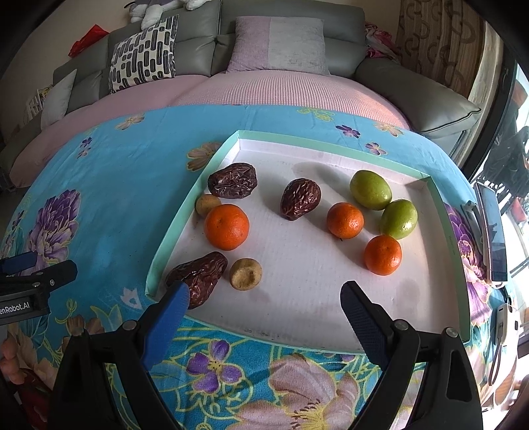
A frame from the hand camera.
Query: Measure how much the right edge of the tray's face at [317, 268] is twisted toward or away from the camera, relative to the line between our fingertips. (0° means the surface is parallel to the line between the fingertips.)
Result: 0°.
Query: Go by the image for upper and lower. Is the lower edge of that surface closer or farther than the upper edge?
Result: Closer.
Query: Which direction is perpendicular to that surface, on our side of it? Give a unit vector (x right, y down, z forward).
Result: (0.01, -0.62, -0.79)
